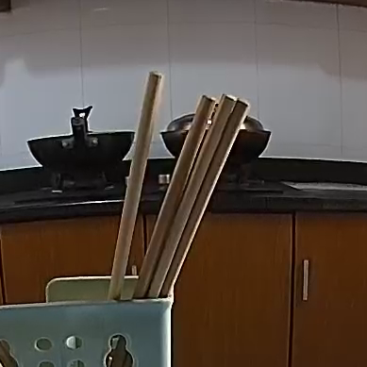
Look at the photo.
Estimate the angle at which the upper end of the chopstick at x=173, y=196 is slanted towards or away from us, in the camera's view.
20° towards

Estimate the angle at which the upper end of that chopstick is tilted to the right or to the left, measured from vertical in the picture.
19° right

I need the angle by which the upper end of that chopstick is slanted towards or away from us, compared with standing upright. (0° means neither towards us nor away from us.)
18° towards

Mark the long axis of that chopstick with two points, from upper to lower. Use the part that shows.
x=209, y=96 and x=138, y=296

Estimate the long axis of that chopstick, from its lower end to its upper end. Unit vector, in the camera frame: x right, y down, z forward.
[0.31, -0.90, -0.30]

